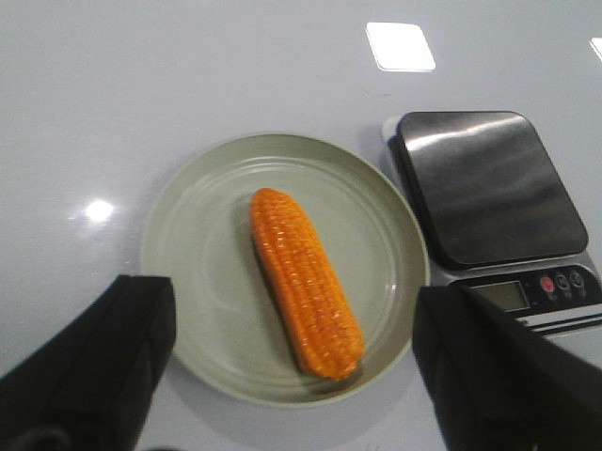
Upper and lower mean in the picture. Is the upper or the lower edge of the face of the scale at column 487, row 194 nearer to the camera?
lower
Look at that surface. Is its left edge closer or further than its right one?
closer
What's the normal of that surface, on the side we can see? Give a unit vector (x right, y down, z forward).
x=0.24, y=-0.43, z=-0.87
